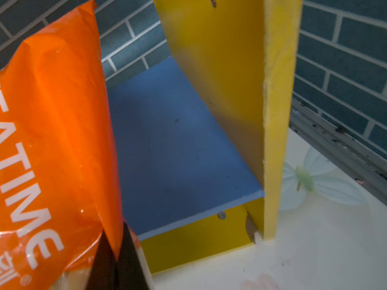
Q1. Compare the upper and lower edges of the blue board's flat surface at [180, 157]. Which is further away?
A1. Upper

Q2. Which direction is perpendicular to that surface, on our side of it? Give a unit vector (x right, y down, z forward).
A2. [-0.17, -0.51, -0.84]

